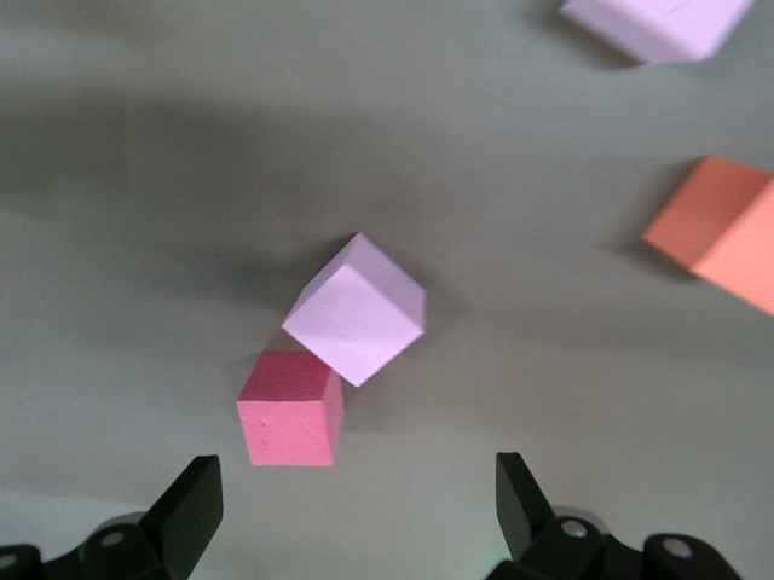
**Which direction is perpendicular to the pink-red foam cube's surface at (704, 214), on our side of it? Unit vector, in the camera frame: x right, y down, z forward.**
[-0.88, -0.44, -0.16]

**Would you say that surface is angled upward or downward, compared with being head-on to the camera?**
up

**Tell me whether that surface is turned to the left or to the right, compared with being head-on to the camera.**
left

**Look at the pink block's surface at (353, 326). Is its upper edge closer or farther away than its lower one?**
closer

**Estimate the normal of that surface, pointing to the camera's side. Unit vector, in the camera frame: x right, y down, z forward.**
[-0.08, 0.43, -0.90]

